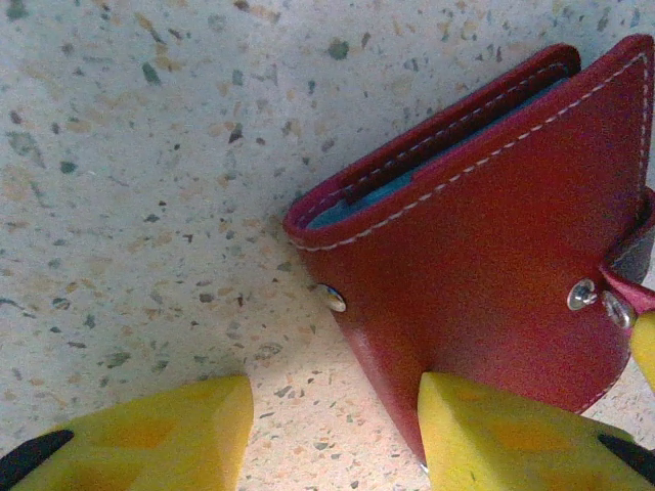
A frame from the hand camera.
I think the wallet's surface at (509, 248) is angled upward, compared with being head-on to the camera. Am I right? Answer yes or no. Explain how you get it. Normal (right, down, forward): x=0.35, y=0.41, z=-0.85
Result: No
